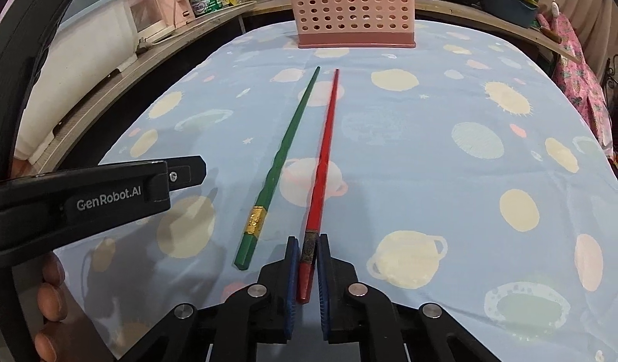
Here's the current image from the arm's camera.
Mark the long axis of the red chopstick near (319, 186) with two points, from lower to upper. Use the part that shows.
(300, 303) and (337, 68)

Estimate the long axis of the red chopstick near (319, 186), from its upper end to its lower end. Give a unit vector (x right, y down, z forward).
[-0.15, 0.76, -0.63]

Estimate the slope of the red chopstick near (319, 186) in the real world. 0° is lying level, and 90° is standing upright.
1 degree

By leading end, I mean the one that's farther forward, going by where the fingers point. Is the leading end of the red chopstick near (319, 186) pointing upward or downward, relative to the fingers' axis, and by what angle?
up by 36 degrees

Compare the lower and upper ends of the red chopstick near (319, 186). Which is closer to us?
lower

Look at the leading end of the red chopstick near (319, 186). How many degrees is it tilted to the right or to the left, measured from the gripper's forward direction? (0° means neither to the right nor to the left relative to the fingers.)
right by 10 degrees

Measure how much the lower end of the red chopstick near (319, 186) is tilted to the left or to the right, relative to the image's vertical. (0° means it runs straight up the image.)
left by 9 degrees

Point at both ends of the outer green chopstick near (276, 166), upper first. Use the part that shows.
(319, 66) and (239, 269)

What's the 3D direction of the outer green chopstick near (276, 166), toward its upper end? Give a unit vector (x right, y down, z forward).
[0.20, -0.76, 0.62]

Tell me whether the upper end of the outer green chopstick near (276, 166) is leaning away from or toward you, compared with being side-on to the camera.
away

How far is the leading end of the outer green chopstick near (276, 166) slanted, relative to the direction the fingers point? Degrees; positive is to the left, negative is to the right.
-14

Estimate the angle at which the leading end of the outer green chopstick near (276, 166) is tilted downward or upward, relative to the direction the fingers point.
up by 37 degrees

